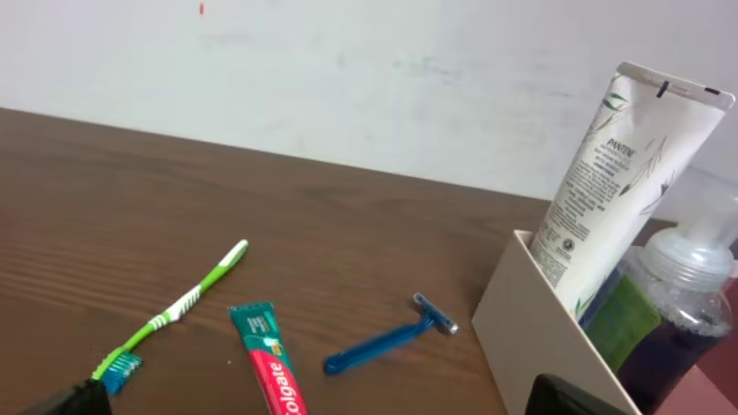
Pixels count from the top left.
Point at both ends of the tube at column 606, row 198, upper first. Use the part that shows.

column 681, row 75 and column 544, row 302

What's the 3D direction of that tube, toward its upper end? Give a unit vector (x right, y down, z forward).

(0.31, -0.89, -0.33)

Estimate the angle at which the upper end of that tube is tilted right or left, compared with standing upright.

right by 1°

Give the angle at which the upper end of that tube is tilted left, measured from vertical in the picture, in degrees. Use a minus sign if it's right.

-31

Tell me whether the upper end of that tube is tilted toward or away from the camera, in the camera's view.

toward

